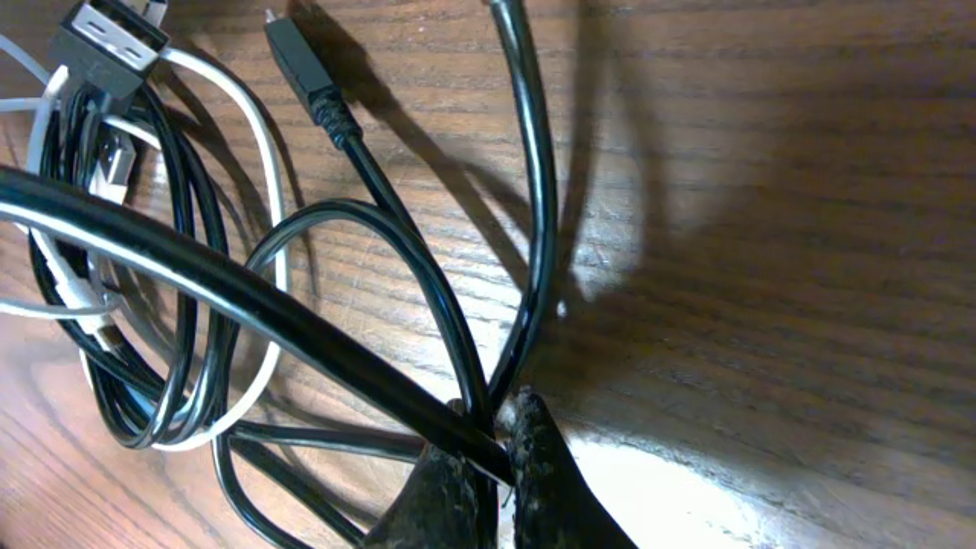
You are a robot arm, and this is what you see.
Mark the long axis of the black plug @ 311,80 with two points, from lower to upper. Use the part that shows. 351,142 and 266,11
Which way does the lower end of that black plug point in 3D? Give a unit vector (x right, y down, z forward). (0.55, 0.83, -0.13)
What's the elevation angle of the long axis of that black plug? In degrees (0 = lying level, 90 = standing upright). 3°
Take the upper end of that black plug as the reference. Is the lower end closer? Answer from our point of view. yes
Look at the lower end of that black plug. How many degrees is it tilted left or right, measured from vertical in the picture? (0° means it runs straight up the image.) right by 33°
